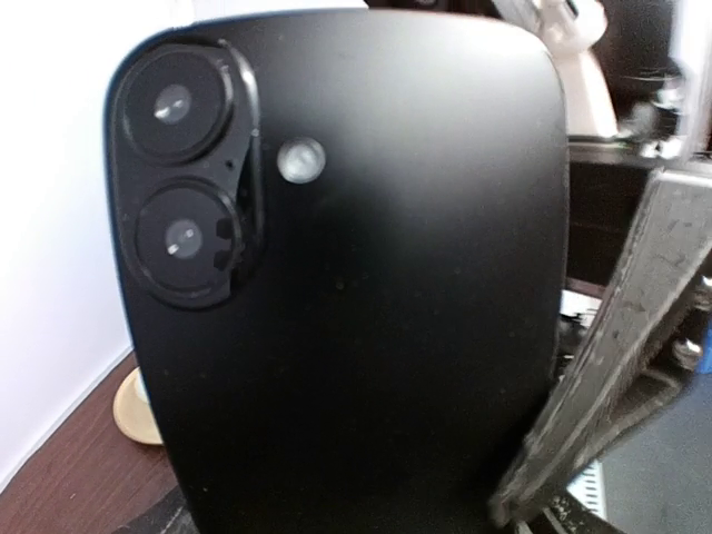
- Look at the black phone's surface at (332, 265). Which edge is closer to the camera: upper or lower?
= The upper edge.
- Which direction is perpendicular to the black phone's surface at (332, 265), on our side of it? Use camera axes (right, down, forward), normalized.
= x=0.05, y=0.20, z=-0.98
